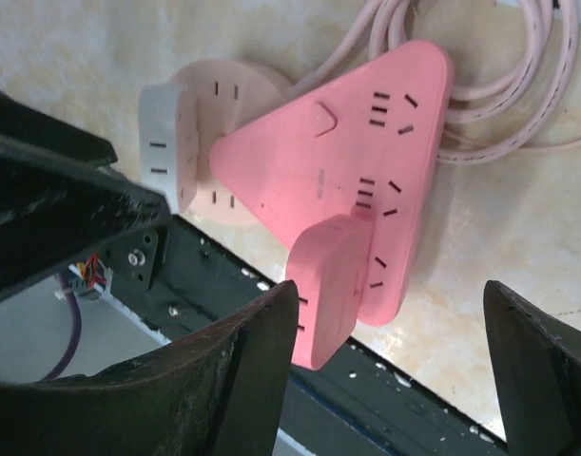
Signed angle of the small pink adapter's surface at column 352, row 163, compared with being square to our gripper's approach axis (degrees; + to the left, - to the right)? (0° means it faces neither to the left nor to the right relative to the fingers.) 11
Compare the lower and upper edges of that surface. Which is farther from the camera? Lower
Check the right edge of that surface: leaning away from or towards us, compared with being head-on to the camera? Towards
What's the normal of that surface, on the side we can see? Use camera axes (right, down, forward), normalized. [-0.40, 0.31, -0.87]
